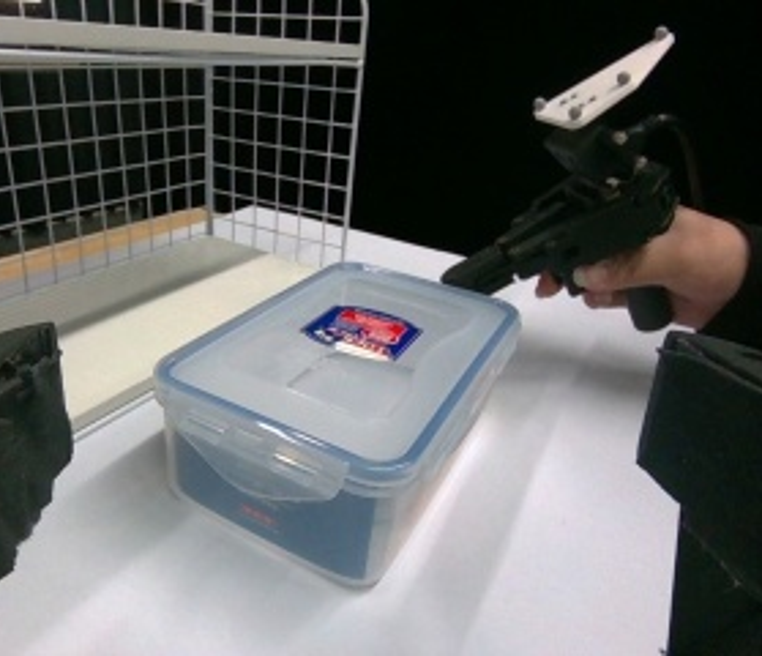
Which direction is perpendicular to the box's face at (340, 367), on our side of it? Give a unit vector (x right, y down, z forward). [0.12, -0.89, -0.44]
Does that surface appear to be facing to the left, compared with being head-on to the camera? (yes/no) no
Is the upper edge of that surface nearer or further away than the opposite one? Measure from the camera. further away
